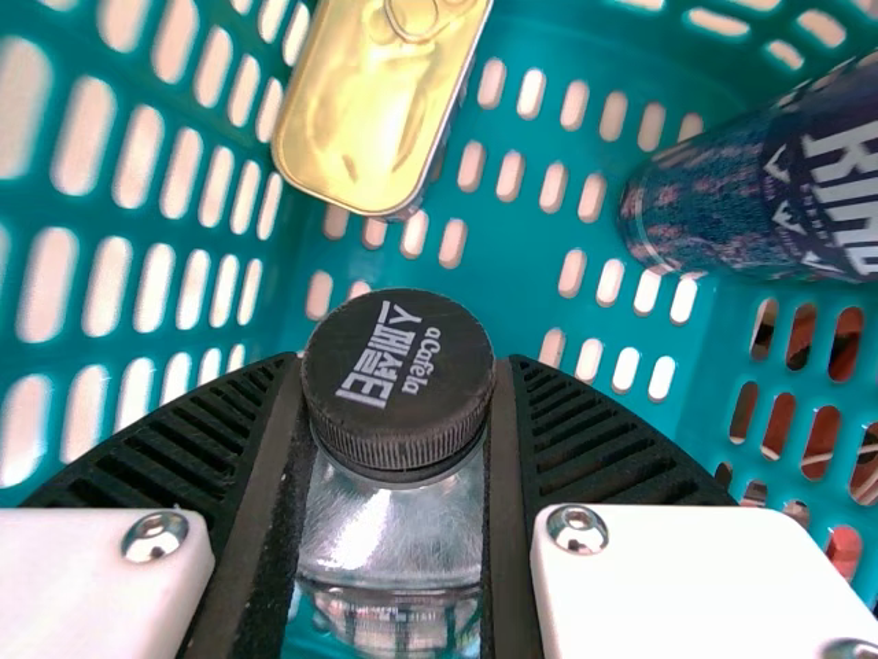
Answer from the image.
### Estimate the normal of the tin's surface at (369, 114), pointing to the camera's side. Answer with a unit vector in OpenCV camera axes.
x=-0.02, y=0.07, z=-1.00

